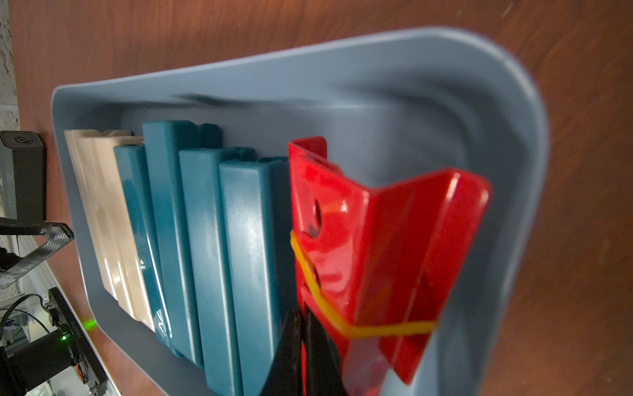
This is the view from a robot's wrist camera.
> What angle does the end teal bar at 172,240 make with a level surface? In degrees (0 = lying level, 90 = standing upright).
0 degrees
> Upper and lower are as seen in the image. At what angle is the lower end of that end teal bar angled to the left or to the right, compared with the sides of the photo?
7 degrees right
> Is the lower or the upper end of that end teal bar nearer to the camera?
Upper
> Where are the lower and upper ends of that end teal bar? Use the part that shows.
188,372 and 158,118
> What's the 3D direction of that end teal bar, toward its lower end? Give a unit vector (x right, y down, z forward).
x=-0.03, y=0.97, z=0.23
